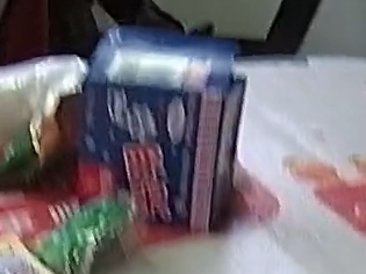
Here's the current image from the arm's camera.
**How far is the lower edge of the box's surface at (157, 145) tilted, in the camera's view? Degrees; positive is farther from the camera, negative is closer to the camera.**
21

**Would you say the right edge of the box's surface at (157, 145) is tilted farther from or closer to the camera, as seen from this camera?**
Closer to the camera.

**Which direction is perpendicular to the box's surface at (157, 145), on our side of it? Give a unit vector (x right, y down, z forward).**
x=-0.29, y=0.32, z=-0.90

